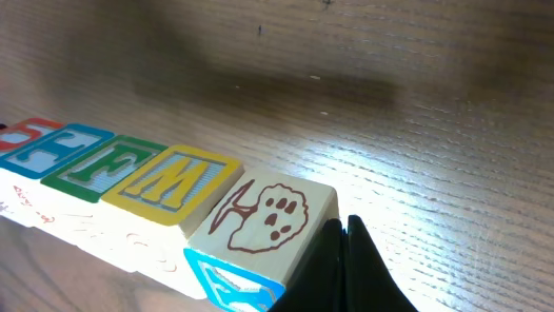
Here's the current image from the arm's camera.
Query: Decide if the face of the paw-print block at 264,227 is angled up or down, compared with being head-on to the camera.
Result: Up.
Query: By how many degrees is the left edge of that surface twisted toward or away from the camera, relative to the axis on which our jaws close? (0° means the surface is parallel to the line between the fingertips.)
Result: Away from the camera by 5°.
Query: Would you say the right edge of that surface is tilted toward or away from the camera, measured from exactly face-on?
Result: Toward the camera.
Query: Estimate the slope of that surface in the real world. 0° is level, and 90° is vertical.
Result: 62°.
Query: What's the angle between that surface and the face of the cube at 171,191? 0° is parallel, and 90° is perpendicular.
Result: 5°.
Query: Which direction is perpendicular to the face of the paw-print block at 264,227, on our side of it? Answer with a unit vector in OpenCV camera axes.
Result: [-0.19, -0.75, -0.63]
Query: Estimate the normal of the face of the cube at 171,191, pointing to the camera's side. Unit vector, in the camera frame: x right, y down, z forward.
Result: [-0.17, -0.81, -0.57]
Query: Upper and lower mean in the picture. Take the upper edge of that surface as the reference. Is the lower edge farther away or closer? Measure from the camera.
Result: Closer.
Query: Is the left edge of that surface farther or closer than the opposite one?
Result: Farther.
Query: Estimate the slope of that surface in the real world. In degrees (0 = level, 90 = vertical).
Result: 66°.
